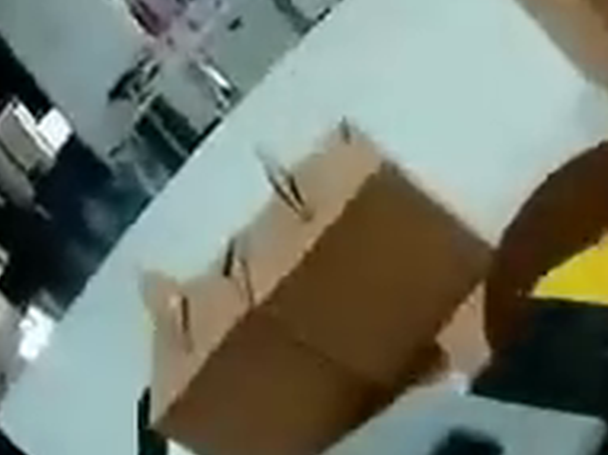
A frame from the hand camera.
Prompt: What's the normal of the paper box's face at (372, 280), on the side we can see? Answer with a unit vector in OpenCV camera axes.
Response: x=0.12, y=0.38, z=-0.92

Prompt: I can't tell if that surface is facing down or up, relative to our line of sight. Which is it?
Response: down

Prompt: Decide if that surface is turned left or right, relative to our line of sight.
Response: right

